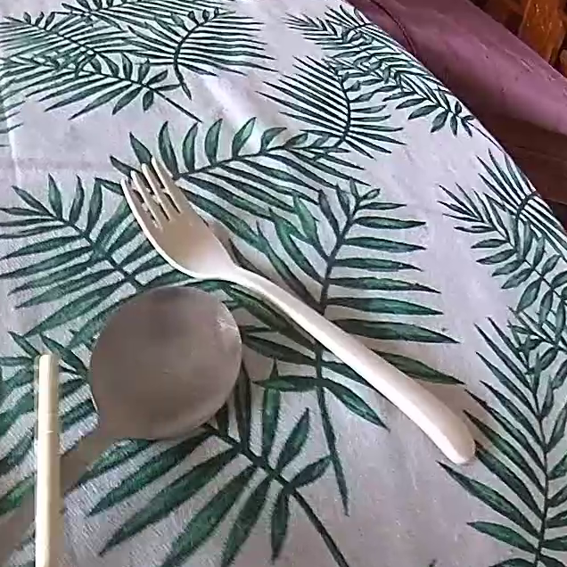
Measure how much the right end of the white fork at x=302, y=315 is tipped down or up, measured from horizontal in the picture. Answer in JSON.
{"direction": "down", "degrees": 35}
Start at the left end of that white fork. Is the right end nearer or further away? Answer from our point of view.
nearer
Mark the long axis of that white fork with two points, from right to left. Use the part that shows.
x=474, y=455 and x=112, y=199
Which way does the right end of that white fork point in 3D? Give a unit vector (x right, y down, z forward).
x=0.82, y=0.52, z=-0.22
